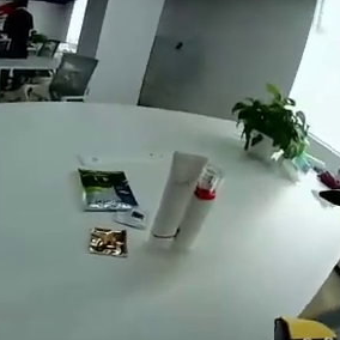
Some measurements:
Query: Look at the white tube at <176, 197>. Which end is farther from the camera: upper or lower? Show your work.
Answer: Ends: upper <192, 152>; lower <159, 241>
Axis, lower to upper (right, down, forward): (0.29, -0.87, -0.40)
Result: The lower end.
